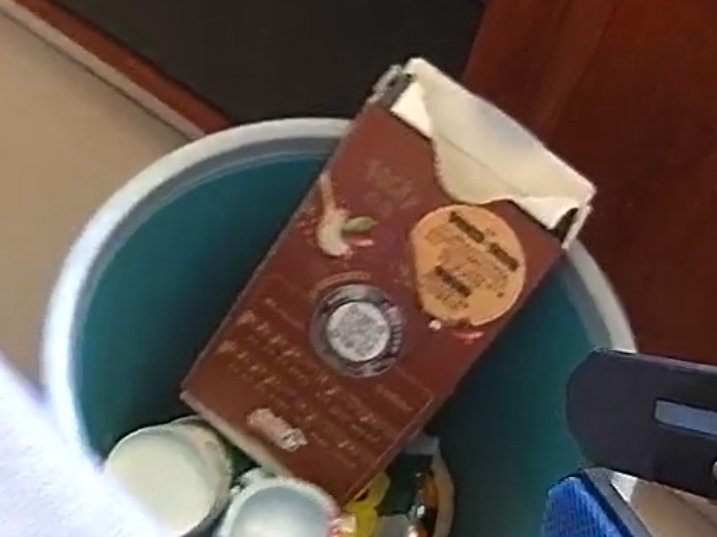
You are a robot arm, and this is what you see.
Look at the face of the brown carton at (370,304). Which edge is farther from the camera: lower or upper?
lower
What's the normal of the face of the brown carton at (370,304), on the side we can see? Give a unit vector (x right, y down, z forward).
[-0.26, 0.25, -0.93]
